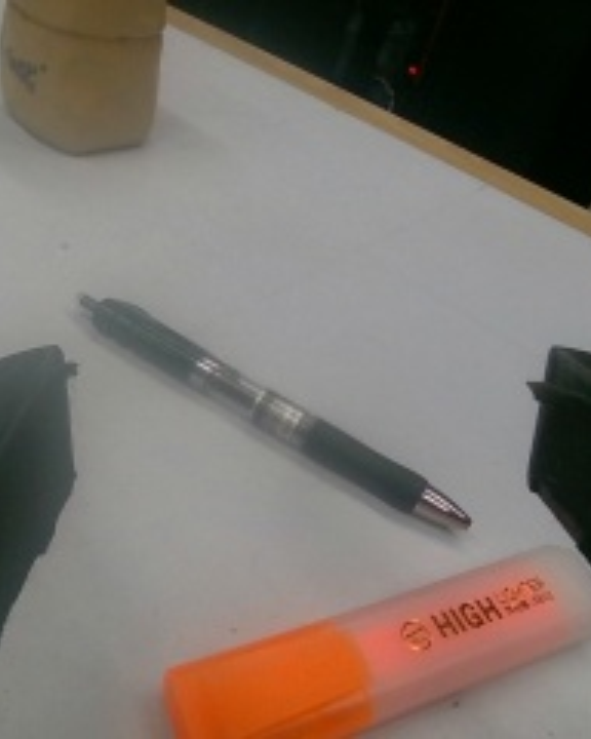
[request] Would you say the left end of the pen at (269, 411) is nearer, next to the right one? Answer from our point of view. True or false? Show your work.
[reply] Ends: left (78, 296); right (466, 529)
Axis, right to left (right, down, forward): x=-0.84, y=-0.48, z=0.26
Result: false
